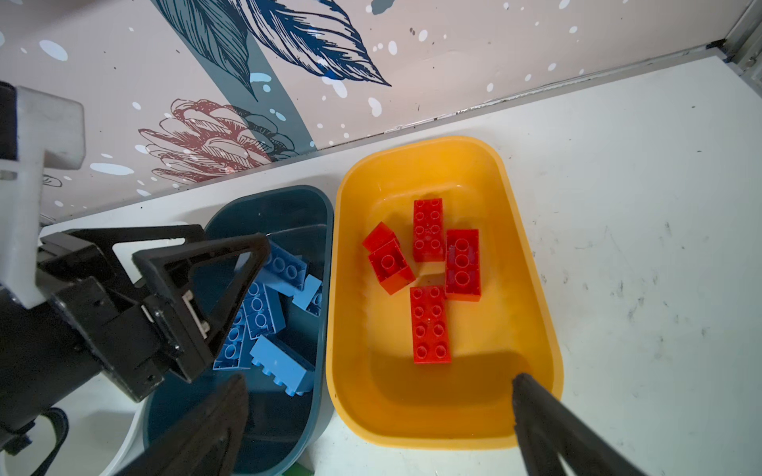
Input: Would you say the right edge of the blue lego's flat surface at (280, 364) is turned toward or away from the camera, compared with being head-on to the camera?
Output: toward
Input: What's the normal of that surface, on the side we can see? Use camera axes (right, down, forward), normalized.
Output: x=-0.25, y=-0.44, z=-0.86
